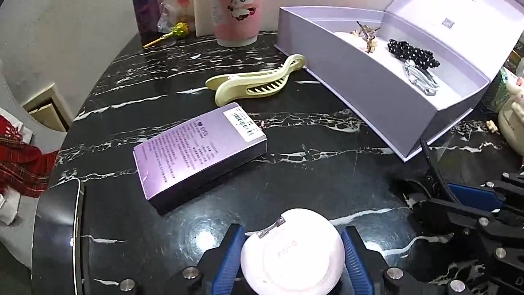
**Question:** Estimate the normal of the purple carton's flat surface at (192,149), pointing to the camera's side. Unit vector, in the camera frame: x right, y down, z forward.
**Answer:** [0.00, -0.64, -0.77]

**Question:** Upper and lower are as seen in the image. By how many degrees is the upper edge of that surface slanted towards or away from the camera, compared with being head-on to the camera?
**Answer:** Away by 40°

